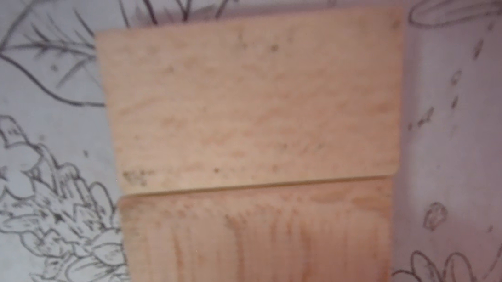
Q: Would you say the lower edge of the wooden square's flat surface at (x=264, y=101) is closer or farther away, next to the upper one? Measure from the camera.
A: closer
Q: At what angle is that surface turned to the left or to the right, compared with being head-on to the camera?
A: 4 deg left
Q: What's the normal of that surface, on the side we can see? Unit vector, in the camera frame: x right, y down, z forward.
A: (-0.11, -0.11, -0.99)
